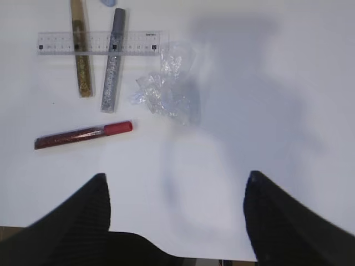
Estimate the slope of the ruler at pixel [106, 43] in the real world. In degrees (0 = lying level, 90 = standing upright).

1 degree

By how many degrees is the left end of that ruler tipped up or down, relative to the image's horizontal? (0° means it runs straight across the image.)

0 degrees

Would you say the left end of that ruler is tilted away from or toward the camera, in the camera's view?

Away from the camera

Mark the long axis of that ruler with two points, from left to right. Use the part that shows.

[35, 43] and [168, 43]

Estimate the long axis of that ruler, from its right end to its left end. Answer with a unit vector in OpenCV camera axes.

[-0.99, -0.05, 0.16]

